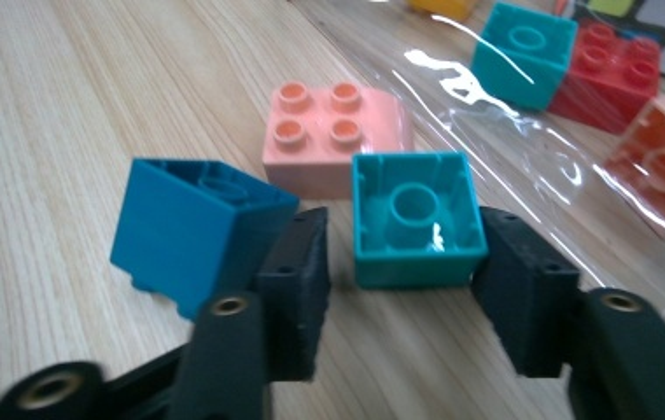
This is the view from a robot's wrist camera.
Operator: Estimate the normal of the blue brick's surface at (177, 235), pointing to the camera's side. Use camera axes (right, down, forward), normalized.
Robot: x=-0.37, y=0.10, z=-0.93
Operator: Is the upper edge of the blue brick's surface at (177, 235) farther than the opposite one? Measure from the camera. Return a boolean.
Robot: False
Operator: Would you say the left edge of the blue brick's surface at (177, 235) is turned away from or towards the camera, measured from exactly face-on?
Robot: Away
